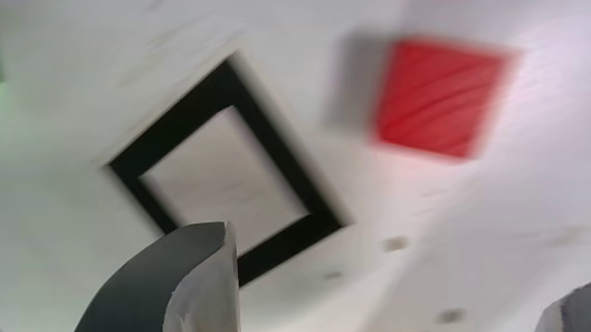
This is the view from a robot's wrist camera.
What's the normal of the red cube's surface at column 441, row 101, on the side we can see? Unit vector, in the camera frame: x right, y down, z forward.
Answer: (-0.11, 0.18, -0.98)
